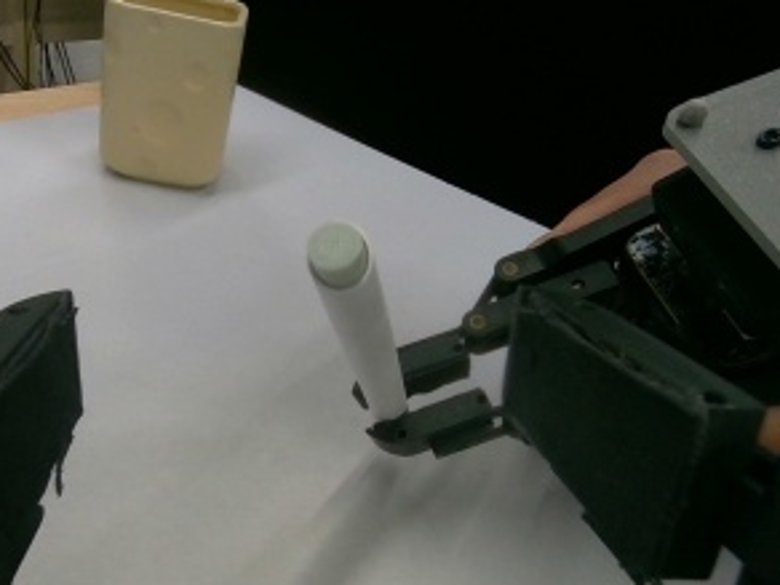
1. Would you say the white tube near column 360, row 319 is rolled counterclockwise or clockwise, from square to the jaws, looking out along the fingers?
counterclockwise
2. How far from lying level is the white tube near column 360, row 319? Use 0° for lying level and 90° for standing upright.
52°
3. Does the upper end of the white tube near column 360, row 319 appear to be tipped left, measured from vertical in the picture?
yes
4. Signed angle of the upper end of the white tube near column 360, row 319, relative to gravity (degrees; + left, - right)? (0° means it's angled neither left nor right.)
19
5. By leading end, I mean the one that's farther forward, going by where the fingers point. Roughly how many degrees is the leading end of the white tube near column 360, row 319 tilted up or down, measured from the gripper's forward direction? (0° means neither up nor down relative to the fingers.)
down by 47°
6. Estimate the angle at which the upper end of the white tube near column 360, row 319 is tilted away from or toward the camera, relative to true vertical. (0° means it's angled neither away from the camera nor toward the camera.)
toward the camera by 35°
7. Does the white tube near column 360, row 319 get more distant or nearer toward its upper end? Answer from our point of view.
nearer
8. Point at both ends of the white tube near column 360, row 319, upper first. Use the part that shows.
column 324, row 224 and column 396, row 417
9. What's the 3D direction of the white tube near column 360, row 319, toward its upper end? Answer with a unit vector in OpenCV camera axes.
x=-0.11, y=-0.46, z=-0.88
